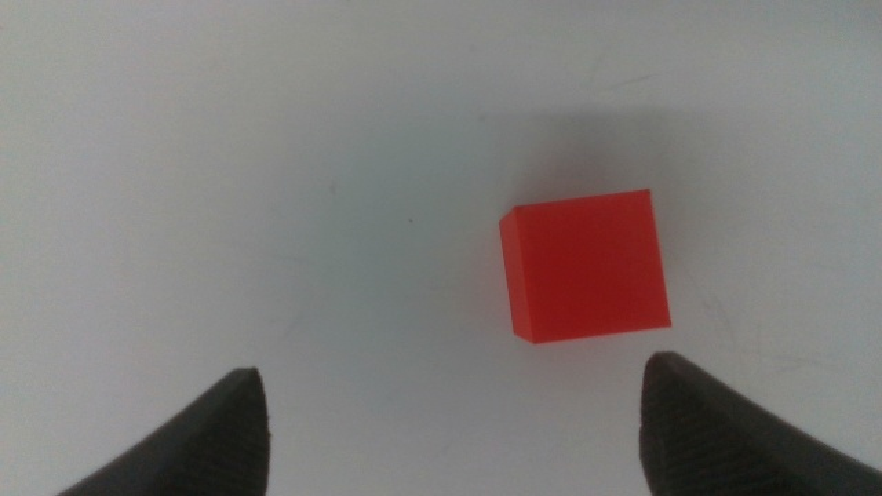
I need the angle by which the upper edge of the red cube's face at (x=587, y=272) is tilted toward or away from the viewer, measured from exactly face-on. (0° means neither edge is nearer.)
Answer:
Away by 3°
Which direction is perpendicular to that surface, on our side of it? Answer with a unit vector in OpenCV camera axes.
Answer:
[0.01, -0.09, -1.00]
